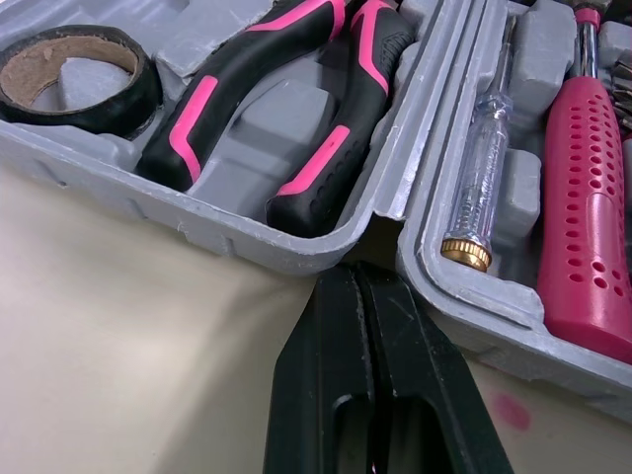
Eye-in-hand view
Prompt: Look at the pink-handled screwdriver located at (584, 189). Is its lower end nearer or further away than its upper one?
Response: Nearer.

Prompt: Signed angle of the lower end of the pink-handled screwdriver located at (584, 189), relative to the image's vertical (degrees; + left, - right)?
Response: -2

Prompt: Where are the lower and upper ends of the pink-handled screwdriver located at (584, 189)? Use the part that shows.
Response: (588, 357) and (578, 9)

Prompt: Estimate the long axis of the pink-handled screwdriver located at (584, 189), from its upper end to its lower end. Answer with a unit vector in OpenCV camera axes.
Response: (-0.36, 0.76, -0.54)

